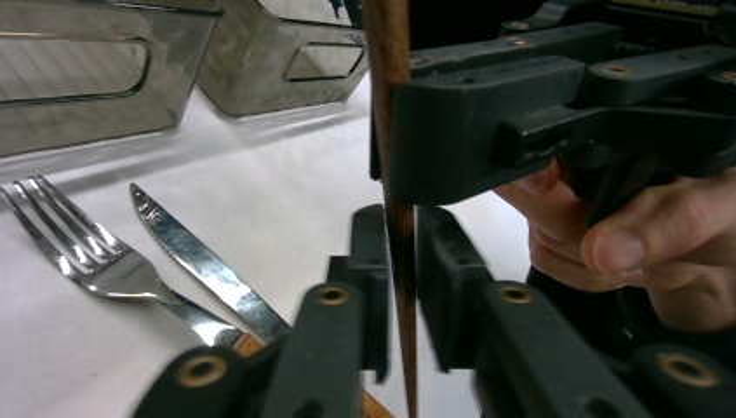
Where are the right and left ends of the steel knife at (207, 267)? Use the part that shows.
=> (283, 338) and (123, 189)
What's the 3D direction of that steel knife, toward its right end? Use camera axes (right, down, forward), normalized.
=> (0.74, 0.67, -0.02)
